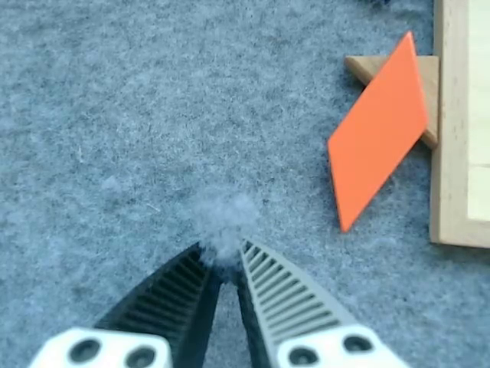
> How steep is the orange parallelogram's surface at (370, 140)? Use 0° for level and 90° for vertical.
14°
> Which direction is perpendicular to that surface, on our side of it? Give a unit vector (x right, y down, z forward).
x=-0.29, y=-0.02, z=-0.96
